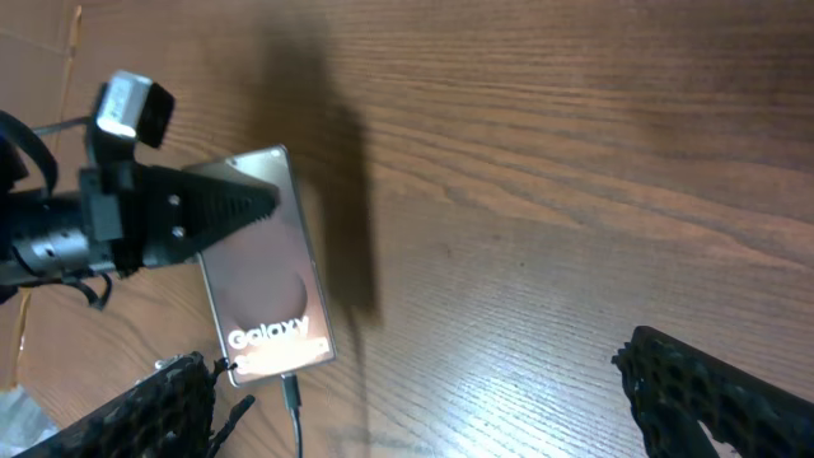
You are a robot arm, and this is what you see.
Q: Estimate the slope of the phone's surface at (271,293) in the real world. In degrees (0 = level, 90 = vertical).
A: 37°
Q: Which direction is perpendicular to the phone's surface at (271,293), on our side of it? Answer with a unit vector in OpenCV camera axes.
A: [0.11, 0.00, -0.99]
